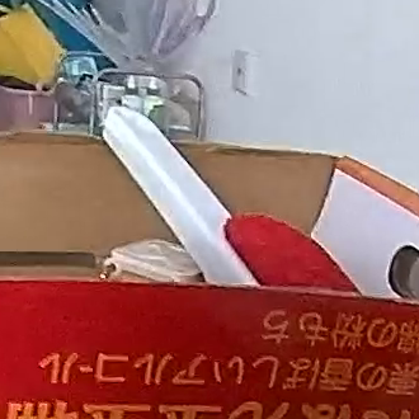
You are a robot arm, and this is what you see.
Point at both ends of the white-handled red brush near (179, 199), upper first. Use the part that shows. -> (113, 104) and (241, 296)
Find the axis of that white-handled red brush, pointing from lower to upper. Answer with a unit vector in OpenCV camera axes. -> (-0.35, -0.53, 0.78)
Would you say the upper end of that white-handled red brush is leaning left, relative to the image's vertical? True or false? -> true
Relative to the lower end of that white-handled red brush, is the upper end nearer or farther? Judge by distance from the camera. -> farther
